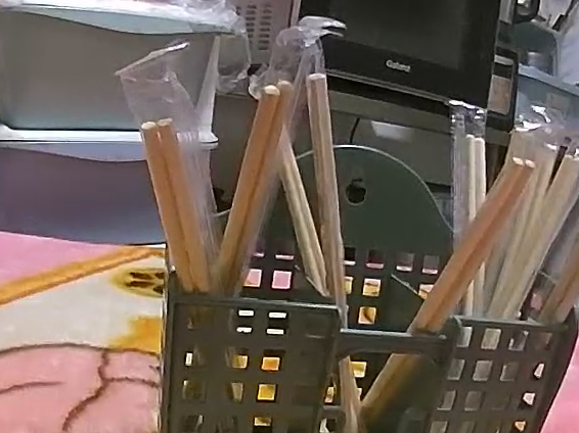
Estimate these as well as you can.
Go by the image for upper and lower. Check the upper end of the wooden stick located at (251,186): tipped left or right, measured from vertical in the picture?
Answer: right
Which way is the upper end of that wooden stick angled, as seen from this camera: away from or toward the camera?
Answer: toward
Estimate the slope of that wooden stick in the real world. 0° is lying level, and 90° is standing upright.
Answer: 71 deg
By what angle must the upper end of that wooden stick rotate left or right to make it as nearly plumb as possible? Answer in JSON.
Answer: {"turn": "left", "degrees": 6}
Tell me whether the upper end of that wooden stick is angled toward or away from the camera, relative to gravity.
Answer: toward
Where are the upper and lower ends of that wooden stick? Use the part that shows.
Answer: (277,80) and (226,292)
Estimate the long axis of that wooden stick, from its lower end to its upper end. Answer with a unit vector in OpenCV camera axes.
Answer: [0.24, -0.85, -0.46]
